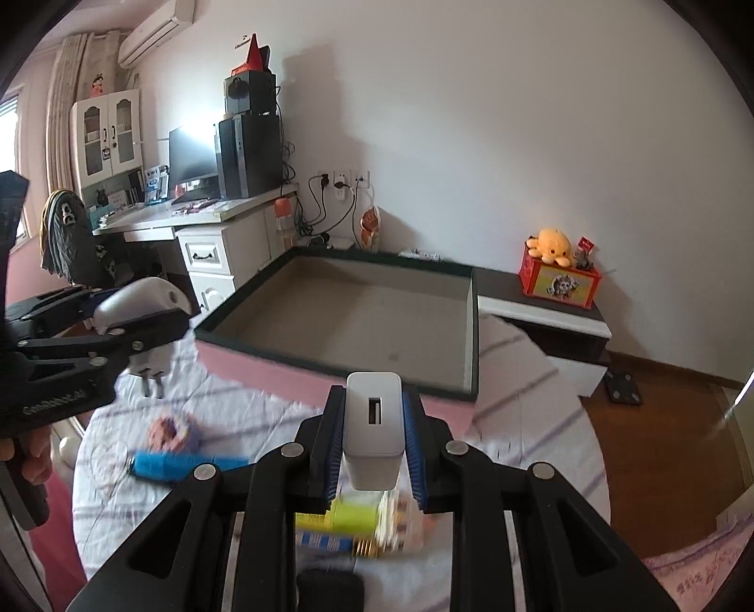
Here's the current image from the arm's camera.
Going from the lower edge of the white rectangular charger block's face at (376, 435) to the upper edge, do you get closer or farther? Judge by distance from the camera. Farther
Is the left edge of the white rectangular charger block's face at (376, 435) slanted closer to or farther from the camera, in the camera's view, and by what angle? Closer by 2°
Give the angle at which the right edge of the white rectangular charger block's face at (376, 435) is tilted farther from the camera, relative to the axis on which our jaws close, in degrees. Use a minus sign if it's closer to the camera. 1
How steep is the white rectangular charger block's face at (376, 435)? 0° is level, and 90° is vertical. 7°
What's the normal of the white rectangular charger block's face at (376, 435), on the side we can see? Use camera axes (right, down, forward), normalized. (0.03, -0.76, -0.65)
